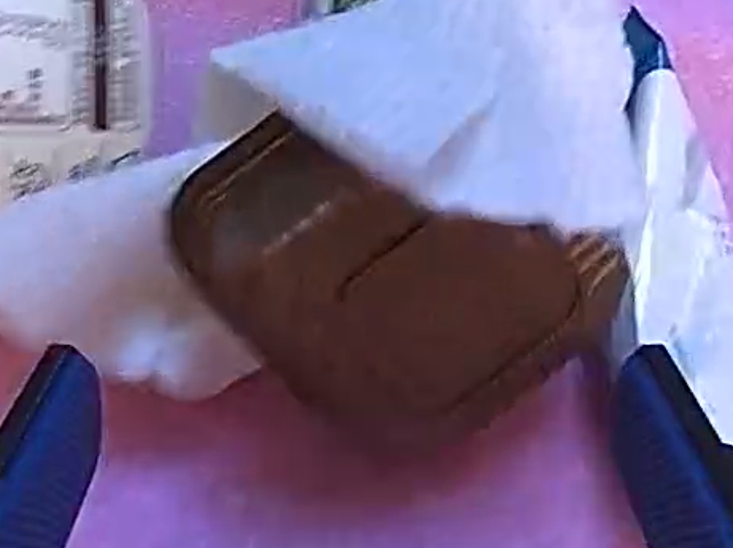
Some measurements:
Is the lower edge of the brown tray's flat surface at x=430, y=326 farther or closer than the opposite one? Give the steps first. Normal (right, down, forward): (0.24, 0.47, -0.85)
Result: Farther.
